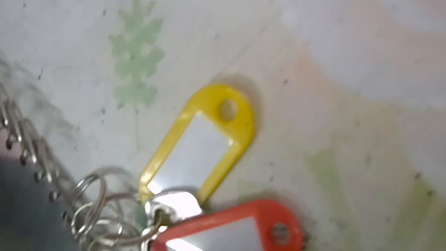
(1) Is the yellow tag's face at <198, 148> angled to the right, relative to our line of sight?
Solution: nope
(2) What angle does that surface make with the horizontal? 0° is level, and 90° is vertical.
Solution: 2 deg
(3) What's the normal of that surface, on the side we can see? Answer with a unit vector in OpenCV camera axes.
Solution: x=-0.35, y=-0.02, z=-0.93
